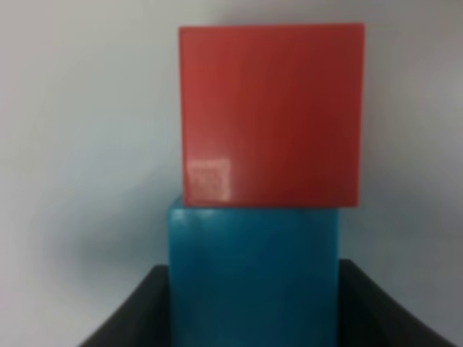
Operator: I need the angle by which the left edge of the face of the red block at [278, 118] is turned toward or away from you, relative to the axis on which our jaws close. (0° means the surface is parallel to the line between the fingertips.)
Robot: 3° away from me
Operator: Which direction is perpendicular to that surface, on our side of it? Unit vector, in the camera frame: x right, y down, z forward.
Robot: [-0.05, 0.12, -0.99]
